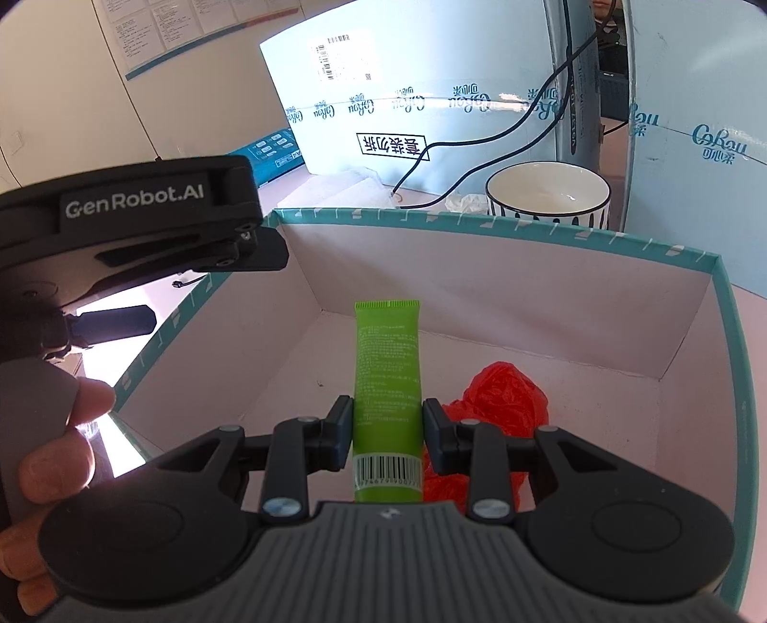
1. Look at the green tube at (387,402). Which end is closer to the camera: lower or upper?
The lower end.
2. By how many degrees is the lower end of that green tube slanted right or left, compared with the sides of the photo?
0 degrees.
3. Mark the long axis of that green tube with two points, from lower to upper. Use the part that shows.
(388,503) and (387,300)
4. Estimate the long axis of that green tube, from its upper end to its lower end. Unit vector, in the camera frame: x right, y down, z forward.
(0.00, 0.84, -0.55)
